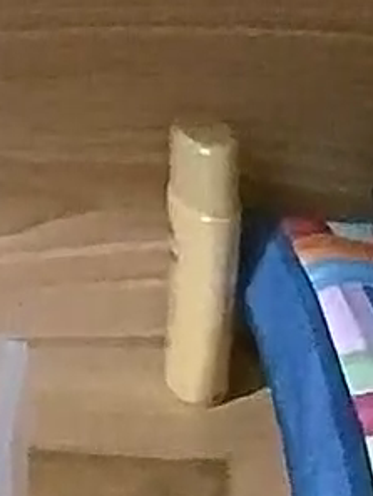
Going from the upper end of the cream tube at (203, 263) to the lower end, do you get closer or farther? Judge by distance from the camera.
farther

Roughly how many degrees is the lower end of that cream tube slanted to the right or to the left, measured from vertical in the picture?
2 degrees left

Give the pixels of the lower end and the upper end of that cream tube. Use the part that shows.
(192, 403) and (204, 122)

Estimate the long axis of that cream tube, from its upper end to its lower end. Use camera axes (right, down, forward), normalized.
(-0.05, 0.90, 0.44)

